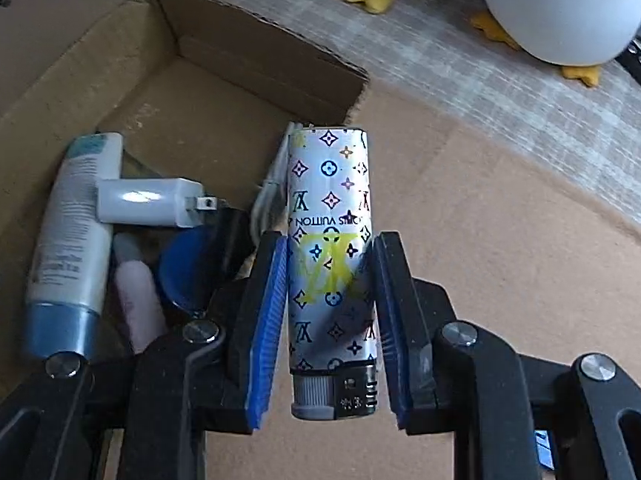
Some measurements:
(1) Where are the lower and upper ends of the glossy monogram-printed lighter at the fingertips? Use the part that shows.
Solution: x=335, y=420 and x=328, y=126
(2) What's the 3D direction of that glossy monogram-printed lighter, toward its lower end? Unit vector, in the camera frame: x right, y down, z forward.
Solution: (0.02, 0.99, -0.17)
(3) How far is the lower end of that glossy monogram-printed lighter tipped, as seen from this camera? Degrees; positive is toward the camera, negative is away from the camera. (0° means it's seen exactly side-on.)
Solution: 6
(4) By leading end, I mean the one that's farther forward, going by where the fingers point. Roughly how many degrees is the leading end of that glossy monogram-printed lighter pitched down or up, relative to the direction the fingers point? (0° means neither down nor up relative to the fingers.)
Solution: 52 deg up
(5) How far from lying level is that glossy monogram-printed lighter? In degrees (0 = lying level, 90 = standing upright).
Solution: 11 deg
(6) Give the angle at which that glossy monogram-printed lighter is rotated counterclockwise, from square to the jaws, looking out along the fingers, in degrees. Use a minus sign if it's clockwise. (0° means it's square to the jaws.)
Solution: 2
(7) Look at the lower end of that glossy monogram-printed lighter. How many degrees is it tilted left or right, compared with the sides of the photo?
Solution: 1 deg right
